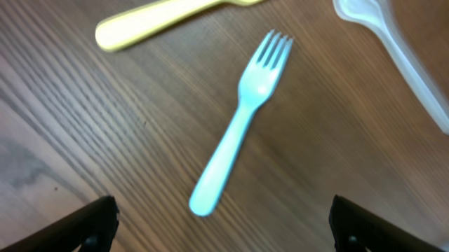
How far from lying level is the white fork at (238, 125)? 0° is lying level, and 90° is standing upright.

1 degree

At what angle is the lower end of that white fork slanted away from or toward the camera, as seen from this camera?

away from the camera by 10 degrees

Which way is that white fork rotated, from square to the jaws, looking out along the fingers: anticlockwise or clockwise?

clockwise

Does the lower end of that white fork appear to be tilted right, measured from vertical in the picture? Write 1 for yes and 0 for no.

0

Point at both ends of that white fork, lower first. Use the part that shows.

(196, 214) and (281, 33)

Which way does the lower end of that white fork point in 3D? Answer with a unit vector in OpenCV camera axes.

x=-0.41, y=0.89, z=0.17

